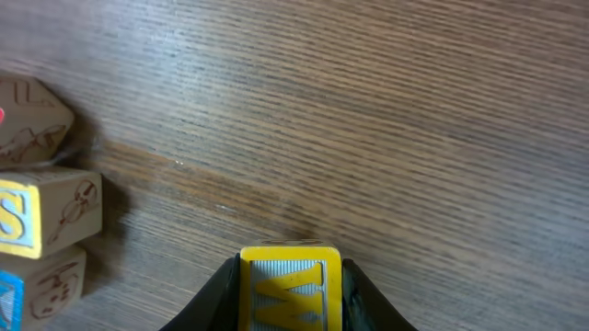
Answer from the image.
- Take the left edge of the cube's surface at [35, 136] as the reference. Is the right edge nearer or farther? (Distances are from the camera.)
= farther
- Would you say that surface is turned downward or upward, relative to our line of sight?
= down
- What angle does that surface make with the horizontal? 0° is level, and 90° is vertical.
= 90 degrees
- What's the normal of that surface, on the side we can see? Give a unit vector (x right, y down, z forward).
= x=0.78, y=0.63, z=-0.02
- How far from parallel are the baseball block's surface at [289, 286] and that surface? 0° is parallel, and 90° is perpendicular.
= 87 degrees
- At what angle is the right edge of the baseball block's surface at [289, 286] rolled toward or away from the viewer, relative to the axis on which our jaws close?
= 3 degrees toward
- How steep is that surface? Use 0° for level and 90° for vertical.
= 13 degrees
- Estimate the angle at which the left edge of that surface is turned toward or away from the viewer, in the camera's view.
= 3 degrees away
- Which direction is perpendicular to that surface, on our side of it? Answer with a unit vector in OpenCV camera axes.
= x=-0.04, y=-0.07, z=-1.00
